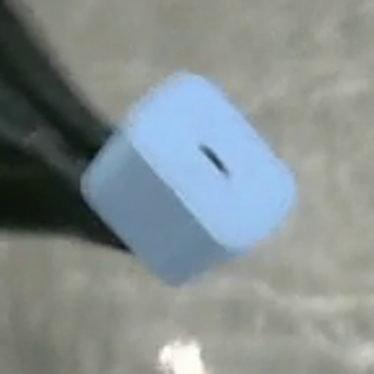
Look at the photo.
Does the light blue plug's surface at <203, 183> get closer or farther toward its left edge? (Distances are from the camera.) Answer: closer
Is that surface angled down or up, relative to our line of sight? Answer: up
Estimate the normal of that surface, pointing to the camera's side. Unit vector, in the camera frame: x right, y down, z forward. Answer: x=0.25, y=-0.28, z=-0.93
